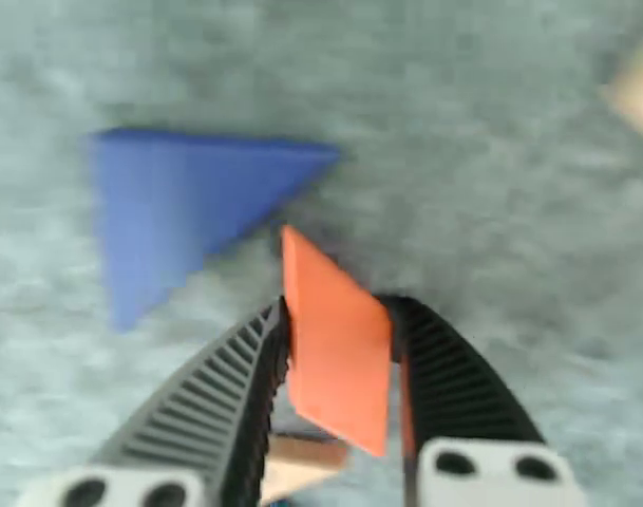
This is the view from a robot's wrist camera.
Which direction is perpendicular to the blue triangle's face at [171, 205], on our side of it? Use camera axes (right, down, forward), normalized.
x=0.06, y=0.46, z=-0.89
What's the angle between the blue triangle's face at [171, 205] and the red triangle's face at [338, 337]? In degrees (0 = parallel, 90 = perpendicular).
18°
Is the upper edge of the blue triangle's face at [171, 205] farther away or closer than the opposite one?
closer
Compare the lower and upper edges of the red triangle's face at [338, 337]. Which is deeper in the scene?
the lower edge
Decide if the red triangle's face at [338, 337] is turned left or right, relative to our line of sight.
right
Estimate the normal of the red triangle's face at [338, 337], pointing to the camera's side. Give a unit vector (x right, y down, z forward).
x=0.34, y=0.31, z=-0.89
